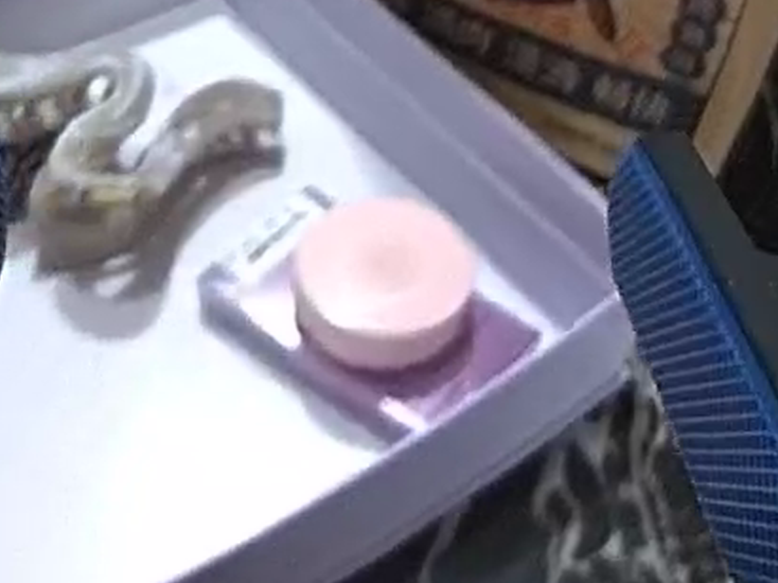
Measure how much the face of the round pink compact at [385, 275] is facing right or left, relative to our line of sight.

4 degrees right

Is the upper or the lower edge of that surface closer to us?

lower

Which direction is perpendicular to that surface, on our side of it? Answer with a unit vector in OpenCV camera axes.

(0.06, -0.58, -0.81)

